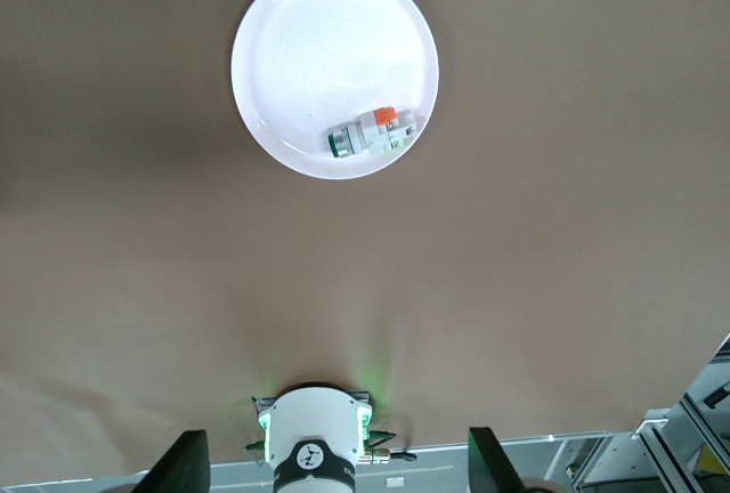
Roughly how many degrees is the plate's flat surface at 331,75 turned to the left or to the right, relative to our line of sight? to the right by 1°
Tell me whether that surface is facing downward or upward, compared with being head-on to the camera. downward
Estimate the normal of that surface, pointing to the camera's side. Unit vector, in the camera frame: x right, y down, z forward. x=0.08, y=0.59, z=-0.80
